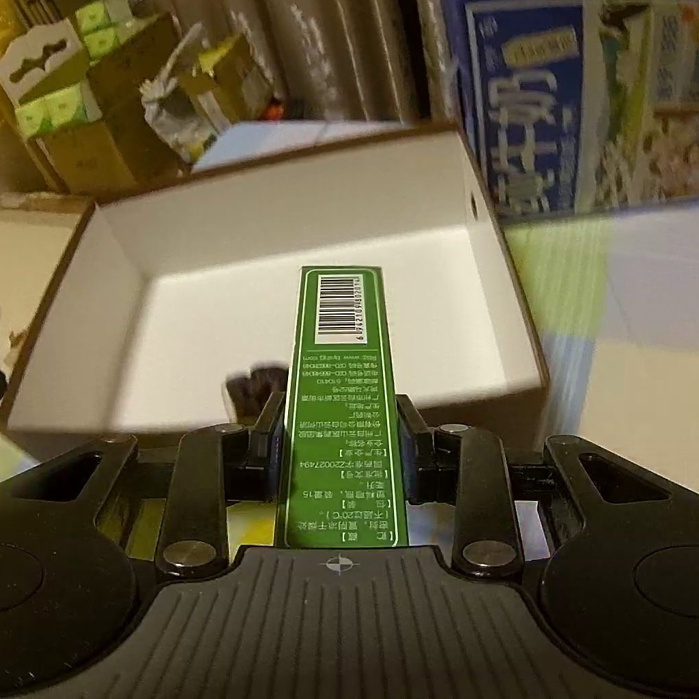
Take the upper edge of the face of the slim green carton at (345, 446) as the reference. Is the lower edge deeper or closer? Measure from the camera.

Closer.

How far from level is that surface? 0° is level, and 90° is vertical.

16 degrees.

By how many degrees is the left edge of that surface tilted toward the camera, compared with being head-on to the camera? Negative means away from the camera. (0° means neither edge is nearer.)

-1

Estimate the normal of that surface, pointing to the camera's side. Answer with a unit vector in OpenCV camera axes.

(-0.01, -0.72, -0.69)

